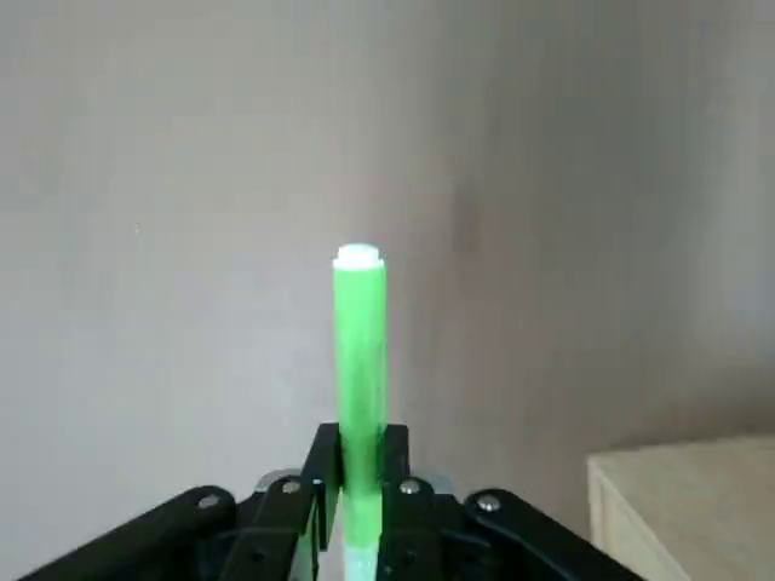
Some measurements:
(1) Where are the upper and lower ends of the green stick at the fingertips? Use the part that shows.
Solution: column 356, row 243 and column 365, row 580
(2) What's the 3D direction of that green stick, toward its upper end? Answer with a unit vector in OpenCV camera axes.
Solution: (-0.02, -1.00, -0.09)
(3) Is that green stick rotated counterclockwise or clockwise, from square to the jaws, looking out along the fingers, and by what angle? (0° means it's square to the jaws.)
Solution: 1° counterclockwise
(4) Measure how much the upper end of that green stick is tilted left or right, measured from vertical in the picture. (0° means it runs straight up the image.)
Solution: 1° left
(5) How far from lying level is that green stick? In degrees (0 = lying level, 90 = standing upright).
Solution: 2°
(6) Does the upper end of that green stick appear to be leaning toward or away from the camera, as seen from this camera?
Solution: Toward the camera
